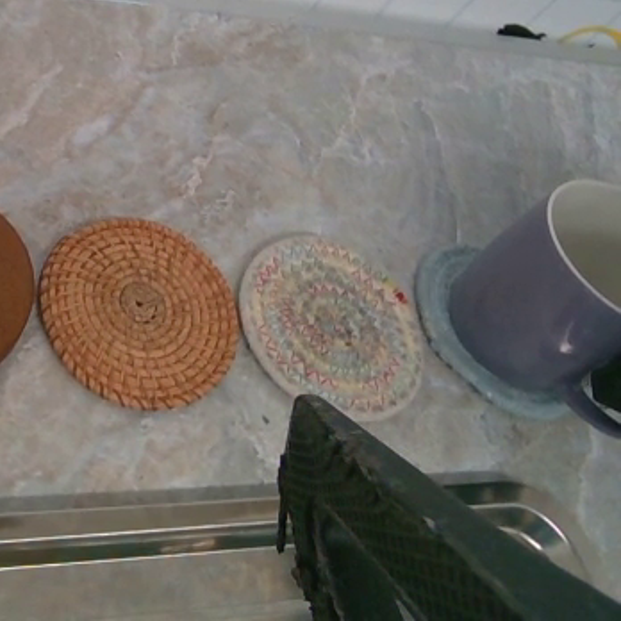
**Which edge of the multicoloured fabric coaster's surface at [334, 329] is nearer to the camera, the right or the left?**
The left edge

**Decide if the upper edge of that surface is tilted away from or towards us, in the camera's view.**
Away from us

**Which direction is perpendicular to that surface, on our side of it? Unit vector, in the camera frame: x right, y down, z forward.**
(0.47, -0.43, -0.77)

